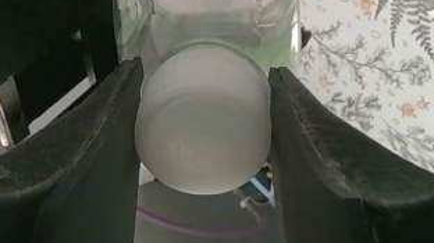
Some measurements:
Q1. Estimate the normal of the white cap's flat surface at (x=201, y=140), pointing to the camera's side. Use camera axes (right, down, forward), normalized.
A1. (-0.03, 0.47, -0.88)

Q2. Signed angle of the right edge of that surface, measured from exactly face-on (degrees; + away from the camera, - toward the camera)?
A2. -4

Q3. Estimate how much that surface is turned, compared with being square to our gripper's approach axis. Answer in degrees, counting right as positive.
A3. -2

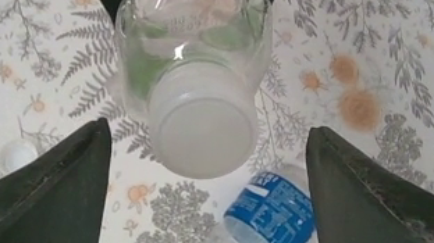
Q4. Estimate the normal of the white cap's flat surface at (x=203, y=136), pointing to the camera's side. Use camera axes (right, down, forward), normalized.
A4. (0.15, 0.52, -0.84)

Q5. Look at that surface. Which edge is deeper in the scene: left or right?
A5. the right edge

